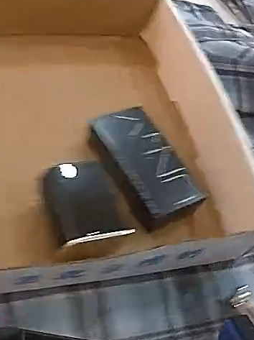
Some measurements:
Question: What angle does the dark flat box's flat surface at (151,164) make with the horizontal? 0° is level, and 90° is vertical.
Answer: 1°

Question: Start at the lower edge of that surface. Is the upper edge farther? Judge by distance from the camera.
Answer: yes

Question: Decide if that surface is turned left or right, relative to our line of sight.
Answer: right

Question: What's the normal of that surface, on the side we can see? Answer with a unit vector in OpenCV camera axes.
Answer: [0.24, -0.58, -0.78]

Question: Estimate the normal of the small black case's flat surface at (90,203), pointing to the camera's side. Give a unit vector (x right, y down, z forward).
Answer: [0.22, -0.59, -0.78]

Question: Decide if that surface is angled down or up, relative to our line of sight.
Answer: up

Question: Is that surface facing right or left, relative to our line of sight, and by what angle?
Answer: right by 10°

